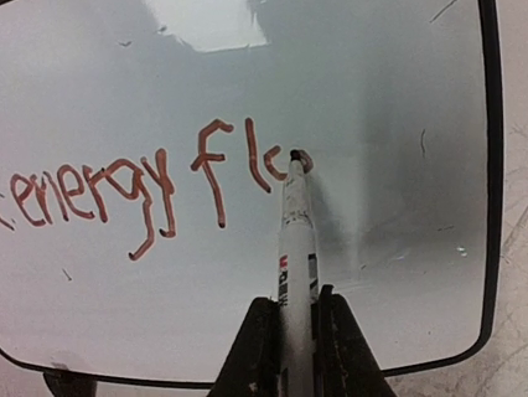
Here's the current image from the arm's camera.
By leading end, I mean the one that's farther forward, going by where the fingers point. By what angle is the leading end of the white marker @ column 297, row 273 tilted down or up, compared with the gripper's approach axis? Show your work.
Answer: Ends: upper column 295, row 150; lower column 298, row 396
Axis, lower to upper (right, down, forward): [0.06, -0.52, 0.85]
Fingers: [0.06, -0.63, 0.77]
Result: Down by 8 degrees.
